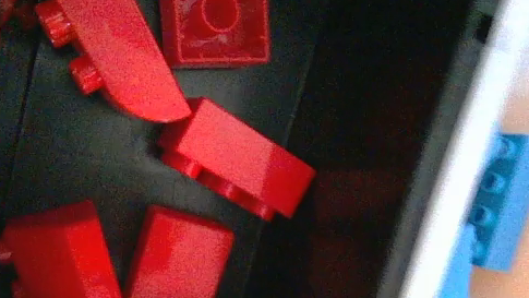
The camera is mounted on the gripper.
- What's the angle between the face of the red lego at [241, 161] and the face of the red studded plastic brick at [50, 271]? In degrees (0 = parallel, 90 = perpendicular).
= 39 degrees
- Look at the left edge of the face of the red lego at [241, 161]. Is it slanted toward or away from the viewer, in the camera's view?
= toward
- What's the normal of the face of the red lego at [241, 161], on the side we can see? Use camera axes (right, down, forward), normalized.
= [0.44, 0.06, -0.90]
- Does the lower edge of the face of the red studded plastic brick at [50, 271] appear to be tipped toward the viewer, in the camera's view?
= no
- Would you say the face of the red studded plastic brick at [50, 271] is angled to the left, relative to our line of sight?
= yes
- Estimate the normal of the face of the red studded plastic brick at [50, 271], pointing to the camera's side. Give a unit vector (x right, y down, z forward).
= [-0.22, 0.16, -0.96]
